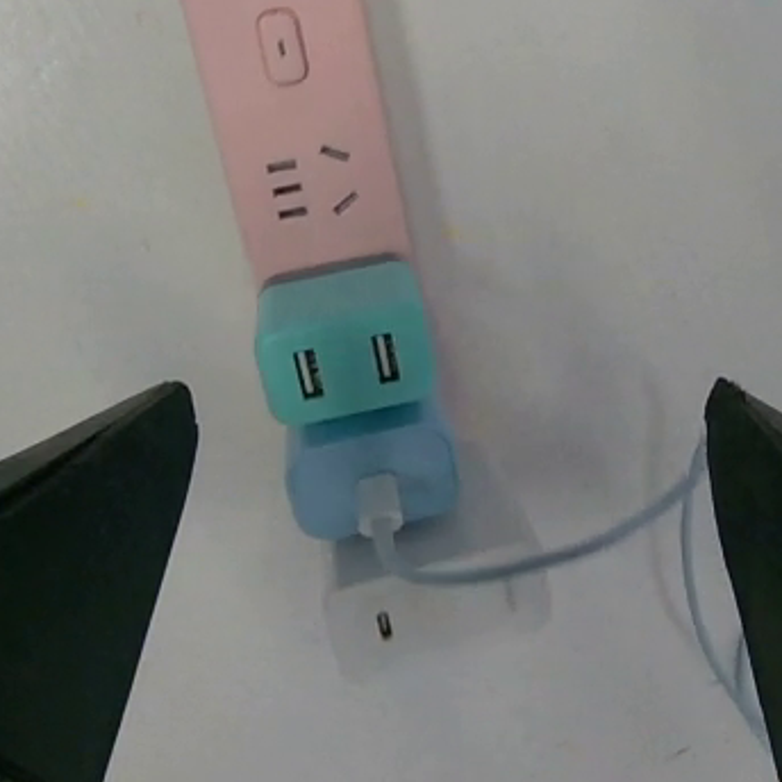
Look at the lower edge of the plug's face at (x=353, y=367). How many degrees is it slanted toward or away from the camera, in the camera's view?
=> away by 23 degrees
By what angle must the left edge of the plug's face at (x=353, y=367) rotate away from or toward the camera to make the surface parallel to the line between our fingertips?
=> turn it away from the camera by 10 degrees
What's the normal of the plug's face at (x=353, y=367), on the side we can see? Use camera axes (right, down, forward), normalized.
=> x=0.07, y=0.41, z=-0.91
